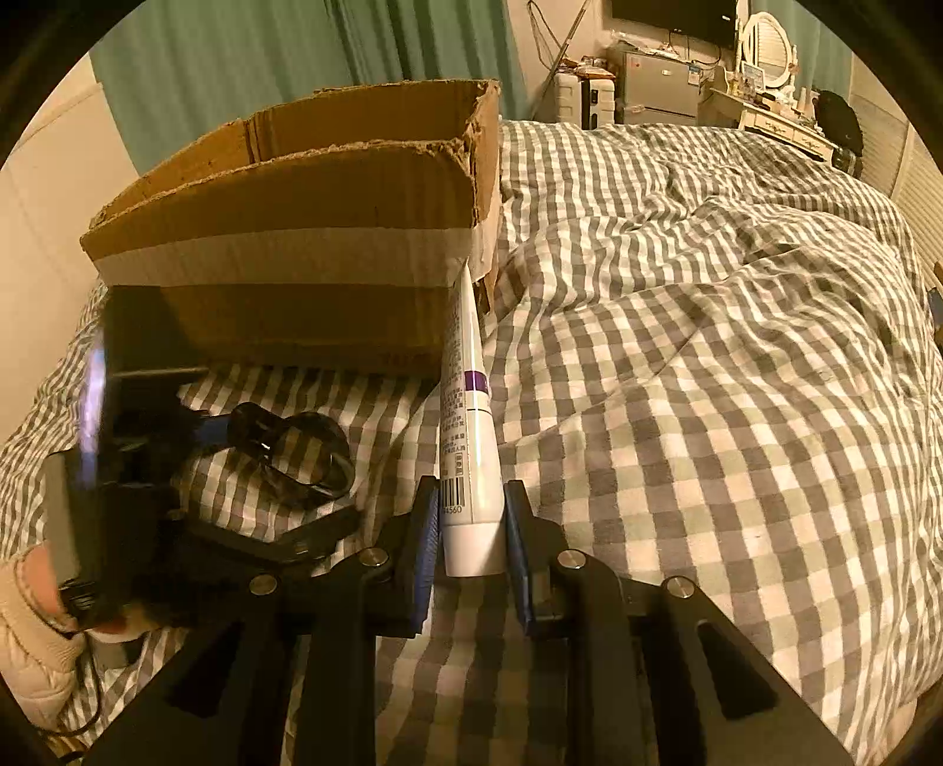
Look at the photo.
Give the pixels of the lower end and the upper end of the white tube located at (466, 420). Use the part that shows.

(472, 577) and (461, 263)

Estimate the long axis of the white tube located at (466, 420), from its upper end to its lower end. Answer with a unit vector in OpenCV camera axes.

[0.04, 0.89, -0.45]

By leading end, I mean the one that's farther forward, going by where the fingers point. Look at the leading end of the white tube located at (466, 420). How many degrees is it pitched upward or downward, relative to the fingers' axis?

50 degrees up.

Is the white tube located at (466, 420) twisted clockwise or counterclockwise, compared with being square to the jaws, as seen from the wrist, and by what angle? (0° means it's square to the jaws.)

3 degrees CCW.

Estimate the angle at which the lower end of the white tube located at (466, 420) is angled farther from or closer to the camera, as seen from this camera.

26 degrees closer.

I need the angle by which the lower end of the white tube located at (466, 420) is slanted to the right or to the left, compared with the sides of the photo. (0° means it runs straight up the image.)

2 degrees right.

